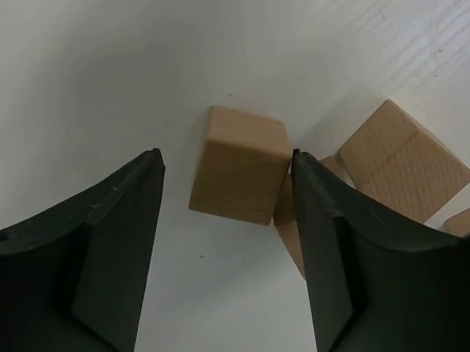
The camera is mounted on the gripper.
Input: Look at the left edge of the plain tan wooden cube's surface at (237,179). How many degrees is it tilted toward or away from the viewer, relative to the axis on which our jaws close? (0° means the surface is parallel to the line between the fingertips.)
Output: 1° away.
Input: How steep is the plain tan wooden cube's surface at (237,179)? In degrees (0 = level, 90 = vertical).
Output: 2°.
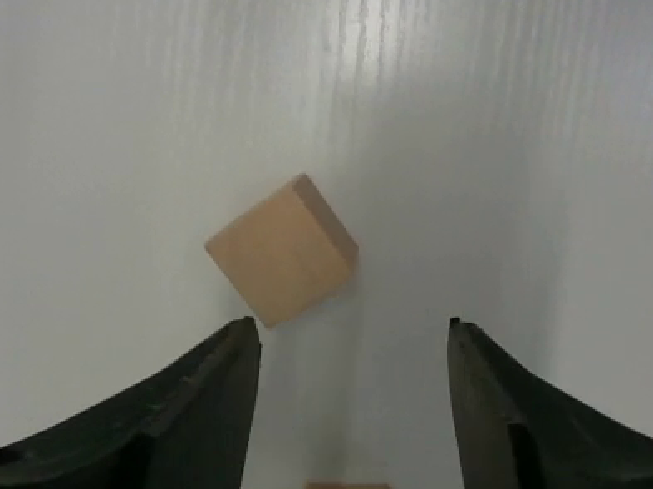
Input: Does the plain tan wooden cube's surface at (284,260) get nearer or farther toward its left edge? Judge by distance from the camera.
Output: Farther.
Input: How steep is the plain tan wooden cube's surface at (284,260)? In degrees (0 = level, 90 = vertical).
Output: 5°.
